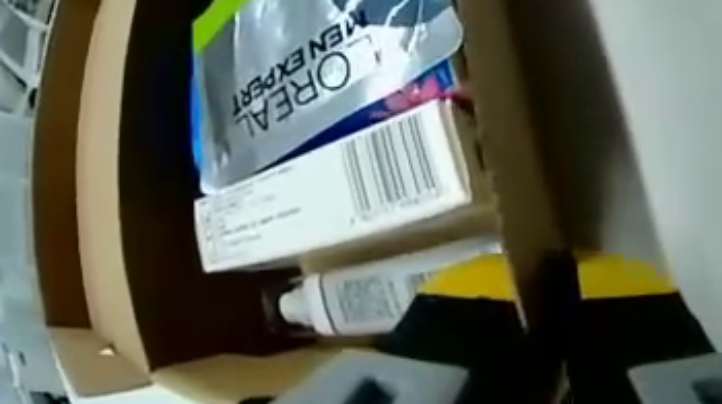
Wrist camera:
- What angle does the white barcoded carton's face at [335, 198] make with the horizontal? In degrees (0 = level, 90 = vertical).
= 2 deg.
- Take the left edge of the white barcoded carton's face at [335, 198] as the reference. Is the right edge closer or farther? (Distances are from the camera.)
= Closer.
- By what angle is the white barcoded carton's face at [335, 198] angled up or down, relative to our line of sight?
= 0 deg.
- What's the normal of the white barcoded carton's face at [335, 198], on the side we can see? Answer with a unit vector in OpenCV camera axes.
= x=-0.58, y=0.01, z=-0.82
